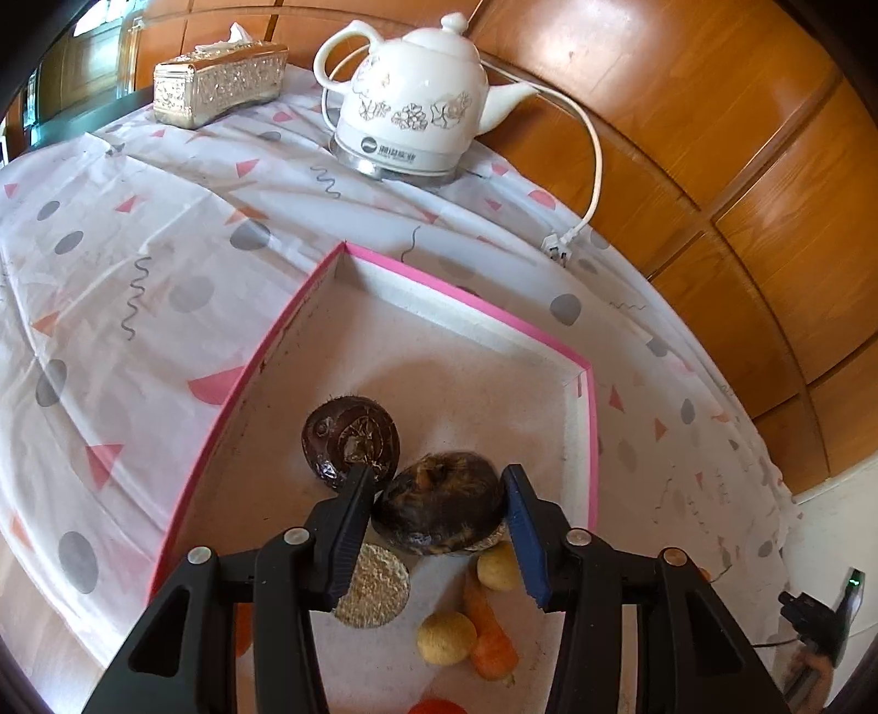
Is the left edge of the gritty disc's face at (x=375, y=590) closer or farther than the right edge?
closer
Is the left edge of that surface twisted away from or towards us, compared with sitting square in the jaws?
towards us
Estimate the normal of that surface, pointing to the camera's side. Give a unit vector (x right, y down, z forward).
(0.49, -0.49, -0.72)
